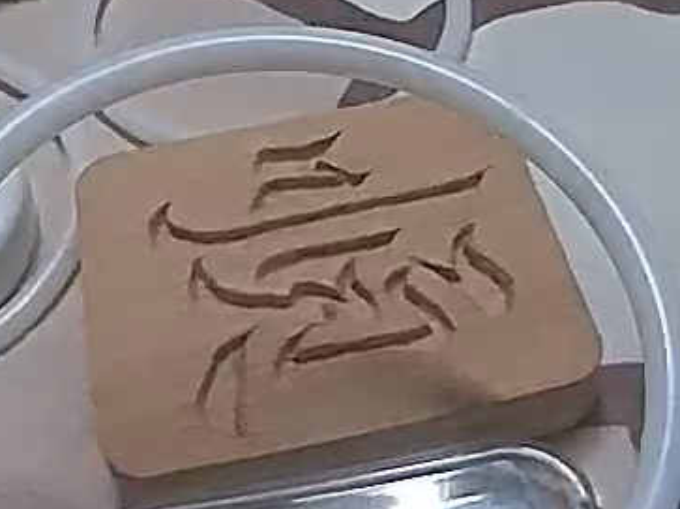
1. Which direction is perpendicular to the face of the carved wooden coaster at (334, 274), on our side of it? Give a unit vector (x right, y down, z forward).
x=-0.05, y=-0.58, z=-0.81
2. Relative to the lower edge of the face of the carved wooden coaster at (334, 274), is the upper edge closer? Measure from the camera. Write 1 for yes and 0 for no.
0
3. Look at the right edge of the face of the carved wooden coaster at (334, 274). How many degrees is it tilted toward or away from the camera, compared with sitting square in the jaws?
5 degrees toward.
